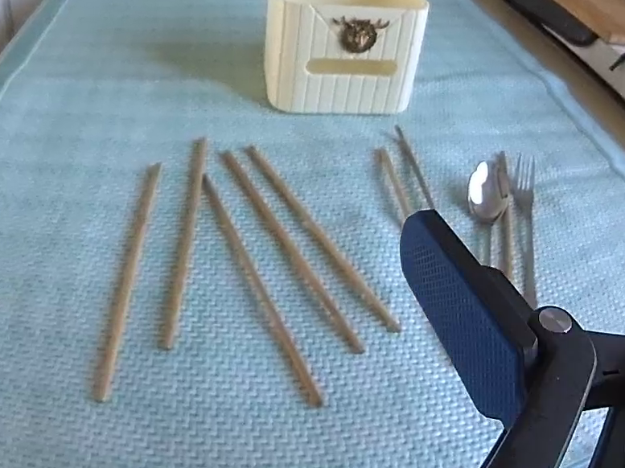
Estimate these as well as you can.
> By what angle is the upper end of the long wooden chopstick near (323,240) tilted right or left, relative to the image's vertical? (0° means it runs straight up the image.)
Left by 39°
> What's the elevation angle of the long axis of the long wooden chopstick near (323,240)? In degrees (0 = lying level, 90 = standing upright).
1°
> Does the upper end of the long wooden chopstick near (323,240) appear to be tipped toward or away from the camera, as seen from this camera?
Away
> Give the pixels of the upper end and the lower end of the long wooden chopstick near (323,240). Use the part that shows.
(248,146) and (397,332)
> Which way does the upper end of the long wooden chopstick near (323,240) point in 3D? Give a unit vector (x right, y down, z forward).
(-0.52, -0.66, 0.54)
